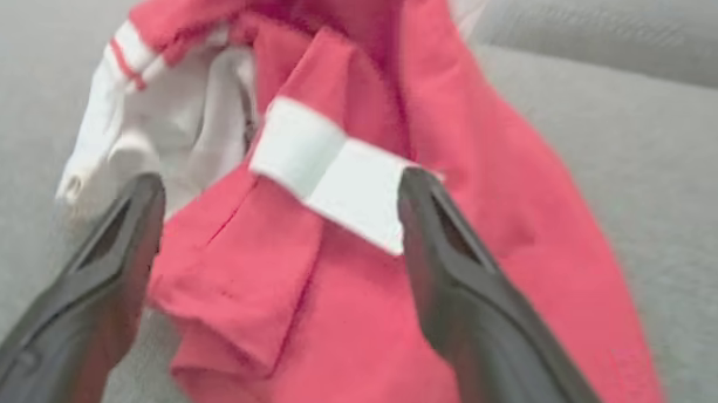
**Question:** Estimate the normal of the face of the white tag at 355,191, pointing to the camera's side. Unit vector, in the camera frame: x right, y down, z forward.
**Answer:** x=-0.20, y=-0.43, z=-0.88

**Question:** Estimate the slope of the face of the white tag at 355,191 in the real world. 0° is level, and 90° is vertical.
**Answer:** 24°.

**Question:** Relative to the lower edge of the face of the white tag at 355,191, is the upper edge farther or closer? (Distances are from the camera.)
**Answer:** Farther.

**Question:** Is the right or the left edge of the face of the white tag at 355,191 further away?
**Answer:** Left.

